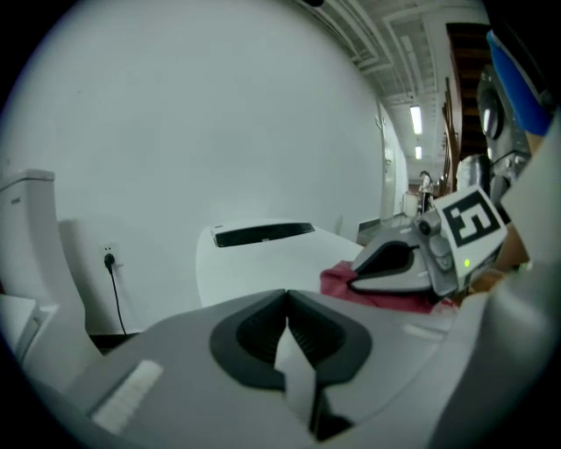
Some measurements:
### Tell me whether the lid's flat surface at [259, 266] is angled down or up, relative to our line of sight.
up

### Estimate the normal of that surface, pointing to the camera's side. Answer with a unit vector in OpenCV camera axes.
(0.13, -0.94, -0.31)

